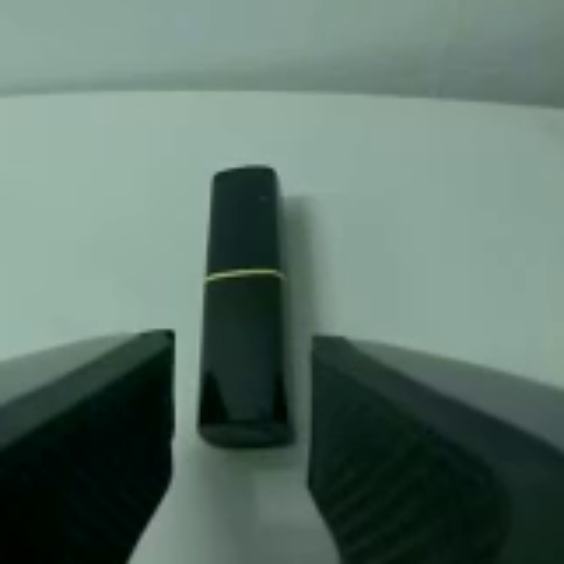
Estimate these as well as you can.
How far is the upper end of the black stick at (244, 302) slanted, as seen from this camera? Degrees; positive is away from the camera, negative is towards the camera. 28
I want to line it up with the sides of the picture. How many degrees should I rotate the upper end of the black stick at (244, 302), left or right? turn it left by 1 deg
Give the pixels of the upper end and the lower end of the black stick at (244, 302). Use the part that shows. (248, 166) and (241, 446)
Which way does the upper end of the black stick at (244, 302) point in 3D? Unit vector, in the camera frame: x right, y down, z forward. (-0.02, -0.88, 0.48)
